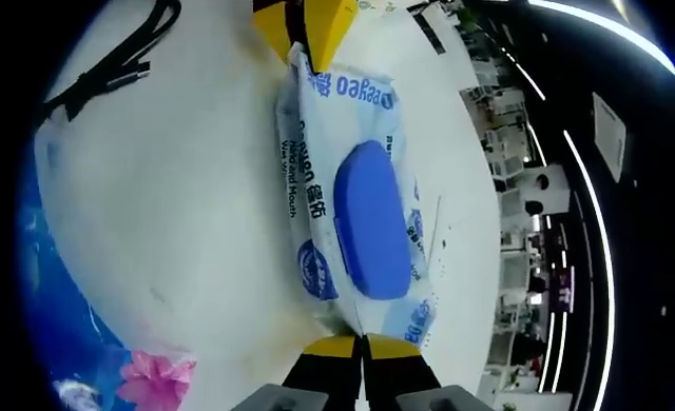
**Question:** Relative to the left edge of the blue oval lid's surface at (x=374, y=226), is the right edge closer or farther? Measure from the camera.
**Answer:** Farther.

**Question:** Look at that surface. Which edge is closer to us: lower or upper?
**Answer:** Lower.

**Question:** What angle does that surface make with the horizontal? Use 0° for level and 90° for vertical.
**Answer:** 1°.

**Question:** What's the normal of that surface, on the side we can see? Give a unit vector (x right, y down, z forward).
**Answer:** [0.68, -0.15, -0.72]

